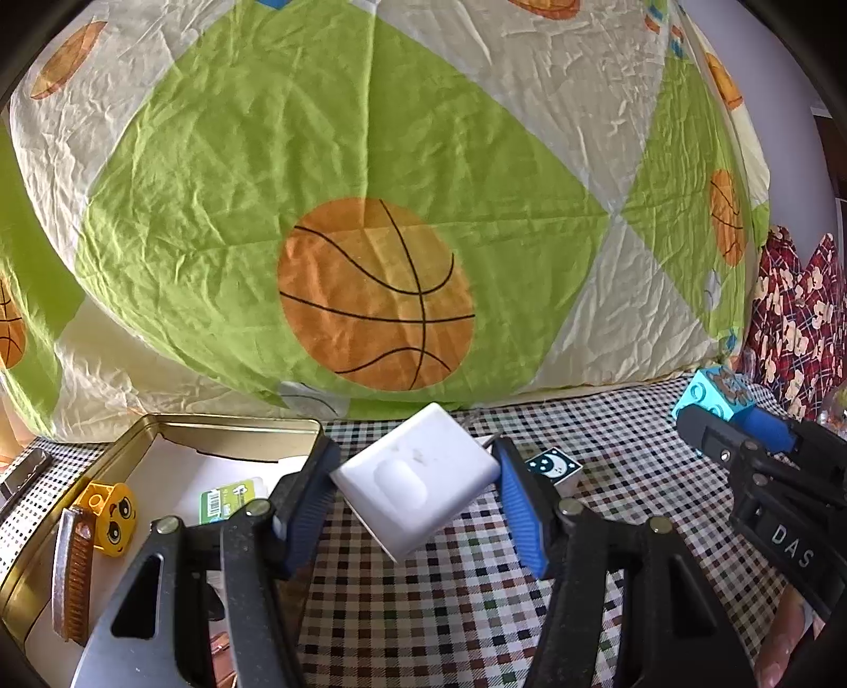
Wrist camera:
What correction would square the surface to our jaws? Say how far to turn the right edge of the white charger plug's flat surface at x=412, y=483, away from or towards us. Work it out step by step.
Normal (right, down, forward): (0.04, -0.66, -0.75)
Line between the fingertips: (1.00, 0.01, 0.04)
Result: 0°
